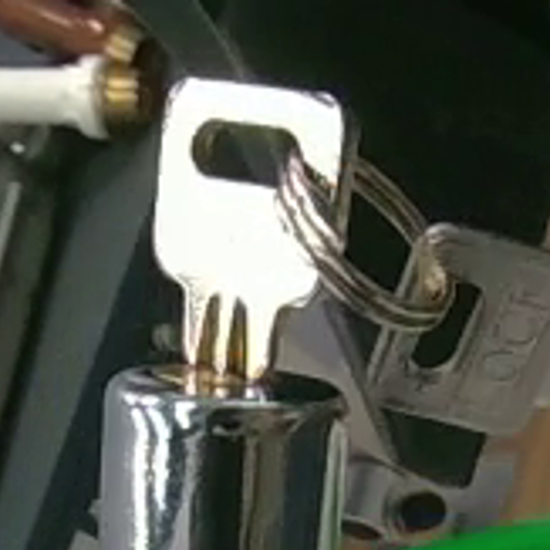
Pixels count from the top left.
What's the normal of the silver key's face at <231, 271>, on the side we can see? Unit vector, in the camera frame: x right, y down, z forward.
(-0.35, -0.03, -0.94)
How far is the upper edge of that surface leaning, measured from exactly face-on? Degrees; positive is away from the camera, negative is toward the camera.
2
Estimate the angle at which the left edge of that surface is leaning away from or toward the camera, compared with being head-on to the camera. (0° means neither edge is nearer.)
away by 22°
